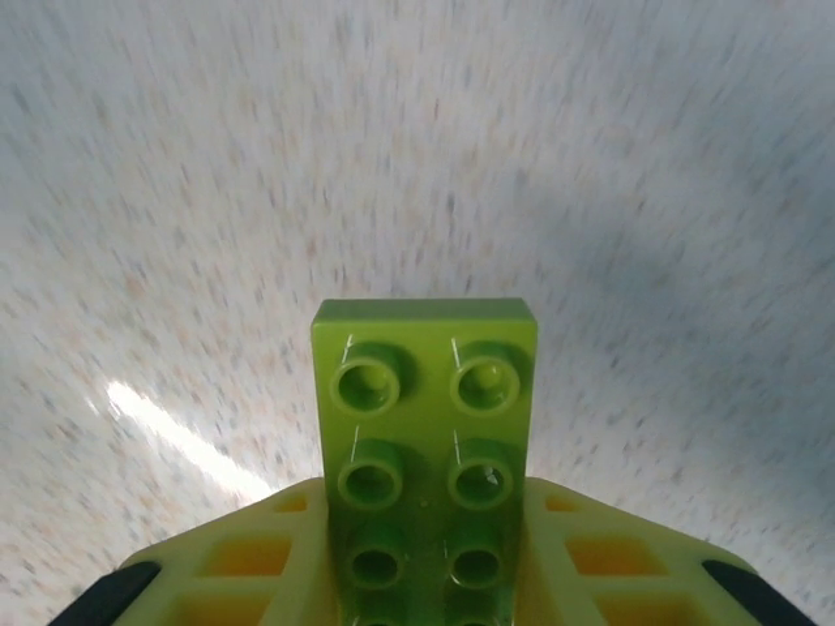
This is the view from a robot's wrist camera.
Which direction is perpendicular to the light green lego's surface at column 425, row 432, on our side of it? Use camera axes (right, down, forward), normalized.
(0.04, 0.25, -0.97)
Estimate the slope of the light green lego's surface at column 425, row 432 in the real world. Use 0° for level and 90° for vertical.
15°
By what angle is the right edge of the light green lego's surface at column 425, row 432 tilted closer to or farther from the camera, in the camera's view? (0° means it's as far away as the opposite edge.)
farther from the camera by 4°
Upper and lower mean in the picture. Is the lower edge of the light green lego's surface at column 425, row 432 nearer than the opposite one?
no
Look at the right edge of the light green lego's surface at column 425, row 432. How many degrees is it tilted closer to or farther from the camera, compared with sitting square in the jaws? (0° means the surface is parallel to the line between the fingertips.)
farther from the camera by 3°
